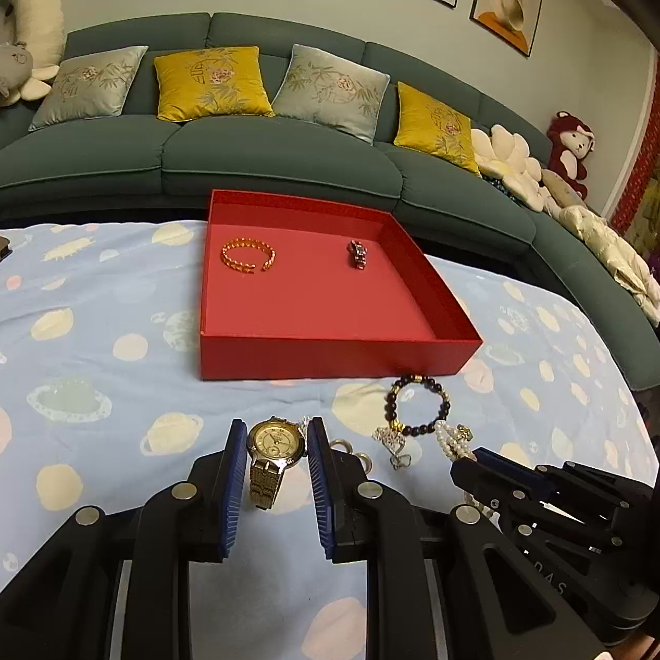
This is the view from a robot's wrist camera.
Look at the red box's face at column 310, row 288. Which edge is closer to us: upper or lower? Lower.
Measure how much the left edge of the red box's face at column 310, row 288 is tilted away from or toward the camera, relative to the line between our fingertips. Toward by 9°.
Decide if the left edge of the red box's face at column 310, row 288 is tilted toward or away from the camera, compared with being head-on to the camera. Toward.
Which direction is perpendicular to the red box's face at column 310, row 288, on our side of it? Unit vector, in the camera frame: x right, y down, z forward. [0.29, -0.68, -0.68]
